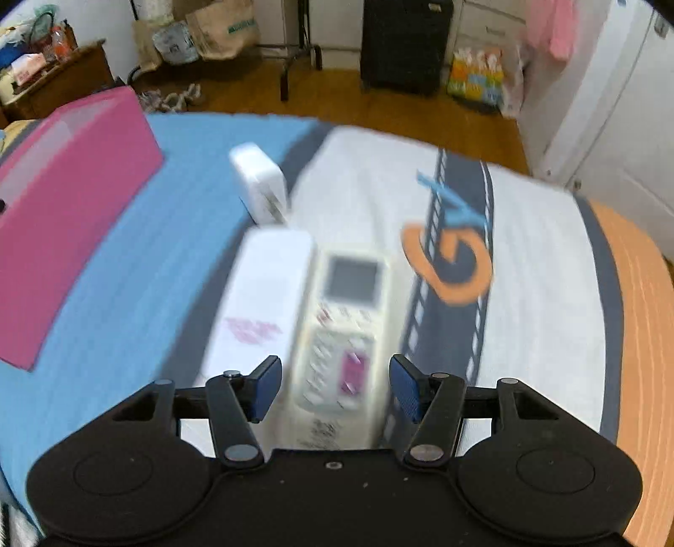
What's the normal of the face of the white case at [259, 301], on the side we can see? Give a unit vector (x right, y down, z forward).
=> (0.01, -0.53, -0.85)
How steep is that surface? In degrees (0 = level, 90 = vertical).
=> 1°
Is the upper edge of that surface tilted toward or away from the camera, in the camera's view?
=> away
